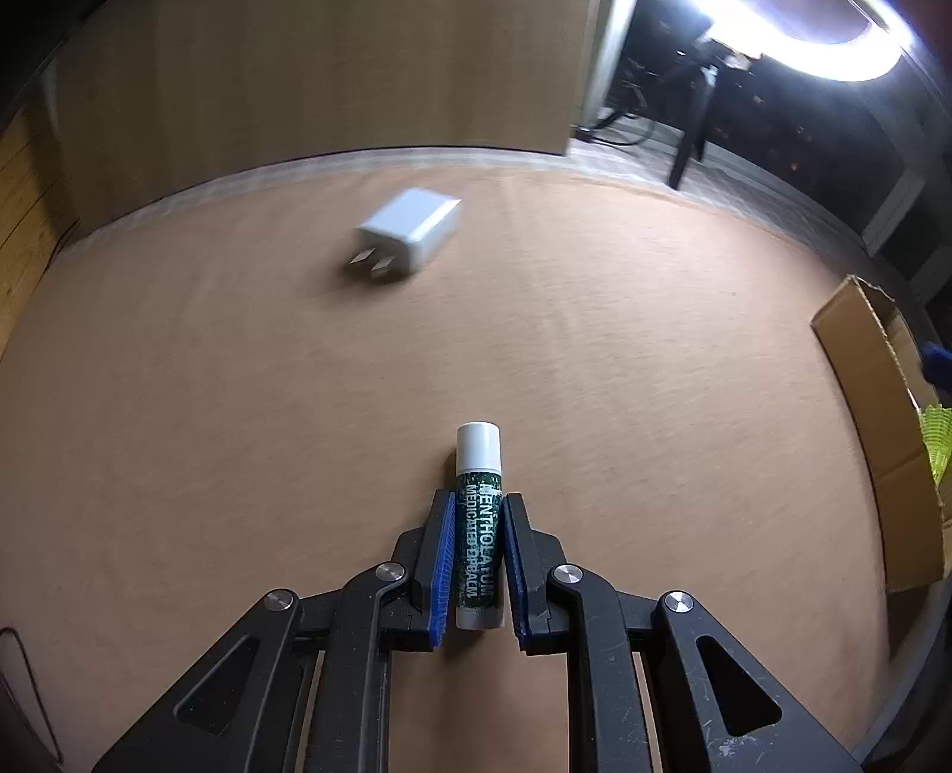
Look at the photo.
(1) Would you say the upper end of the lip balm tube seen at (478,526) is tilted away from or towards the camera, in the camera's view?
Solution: away from the camera
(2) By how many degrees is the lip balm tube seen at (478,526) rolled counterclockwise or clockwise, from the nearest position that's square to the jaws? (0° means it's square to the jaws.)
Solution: 1° clockwise
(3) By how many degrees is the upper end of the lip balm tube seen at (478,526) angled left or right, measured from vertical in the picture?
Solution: 0°
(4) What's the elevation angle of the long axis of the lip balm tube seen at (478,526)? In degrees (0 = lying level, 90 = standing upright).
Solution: 2°
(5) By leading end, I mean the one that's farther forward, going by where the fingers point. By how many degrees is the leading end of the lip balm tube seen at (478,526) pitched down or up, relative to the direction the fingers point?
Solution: 46° up
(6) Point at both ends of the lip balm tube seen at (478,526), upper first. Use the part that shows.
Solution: (479,421) and (478,630)
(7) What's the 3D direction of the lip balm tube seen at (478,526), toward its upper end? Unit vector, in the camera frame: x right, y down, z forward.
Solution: x=0.01, y=-0.86, z=0.52
